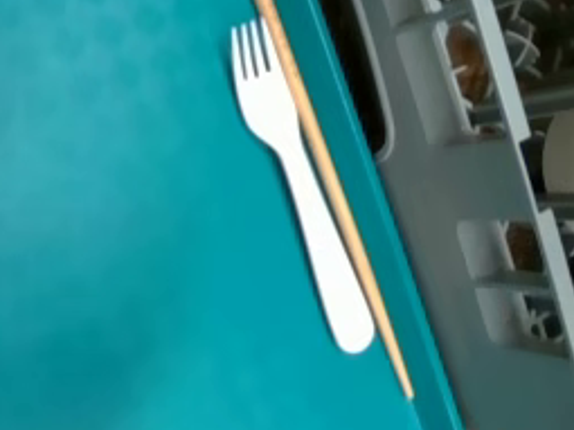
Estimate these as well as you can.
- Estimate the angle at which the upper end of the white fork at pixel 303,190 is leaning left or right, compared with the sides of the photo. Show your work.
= Ends: upper 240,25; lower 364,350
Result: 21 degrees left.
